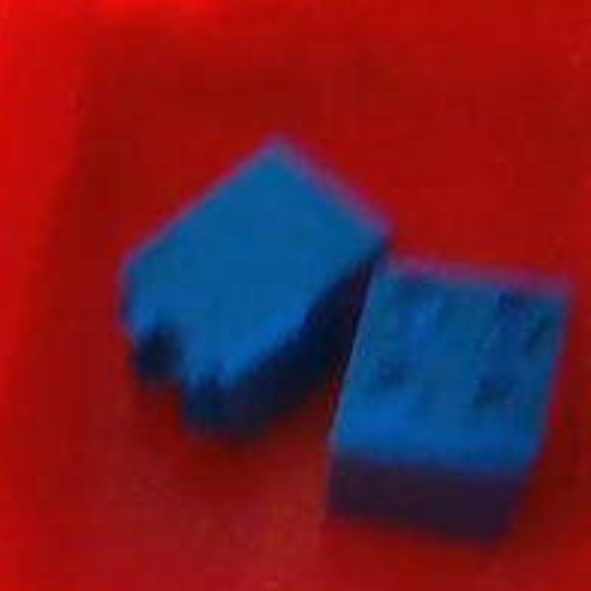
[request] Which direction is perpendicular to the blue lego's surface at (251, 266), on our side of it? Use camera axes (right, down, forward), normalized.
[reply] (-0.02, -0.52, -0.85)
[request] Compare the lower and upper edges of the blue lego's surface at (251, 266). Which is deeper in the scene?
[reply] upper
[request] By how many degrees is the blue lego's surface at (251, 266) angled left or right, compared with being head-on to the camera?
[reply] 4 degrees left
